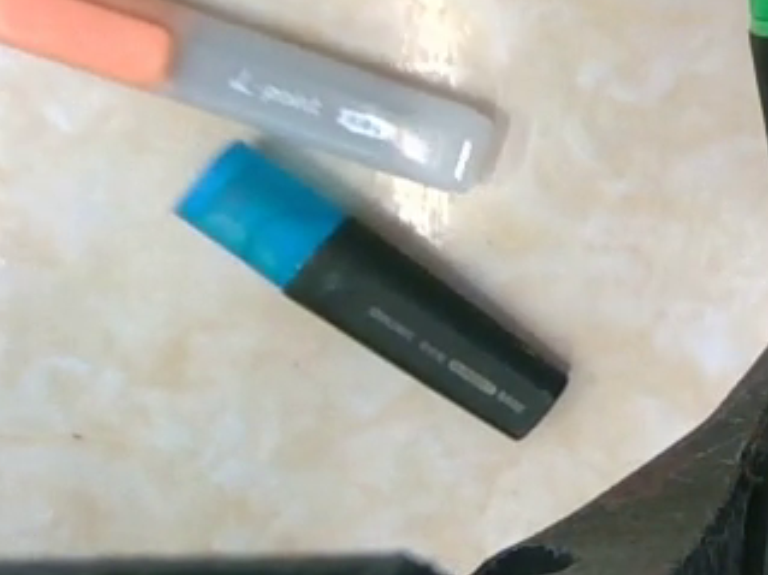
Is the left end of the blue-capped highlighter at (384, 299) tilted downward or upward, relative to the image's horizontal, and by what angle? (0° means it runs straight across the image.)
35 degrees upward
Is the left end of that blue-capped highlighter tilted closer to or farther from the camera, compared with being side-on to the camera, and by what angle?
1 degree farther from the camera
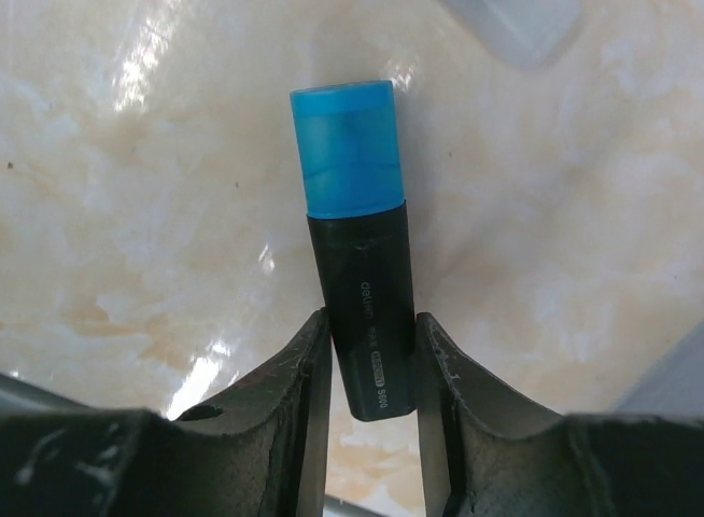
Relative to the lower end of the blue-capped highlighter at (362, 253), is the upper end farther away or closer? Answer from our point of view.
closer
